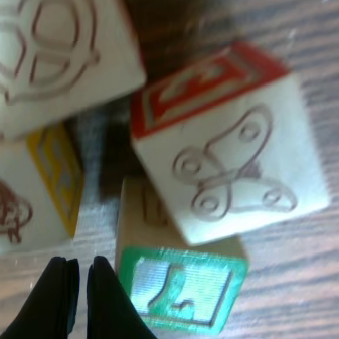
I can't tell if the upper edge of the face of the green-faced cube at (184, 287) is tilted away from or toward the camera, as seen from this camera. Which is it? Toward
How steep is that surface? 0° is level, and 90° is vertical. 3 deg
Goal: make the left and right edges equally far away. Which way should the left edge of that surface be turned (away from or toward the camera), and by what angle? Turn it away from the camera by 9 deg
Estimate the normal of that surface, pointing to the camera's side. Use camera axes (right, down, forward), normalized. x=0.11, y=0.48, z=-0.87
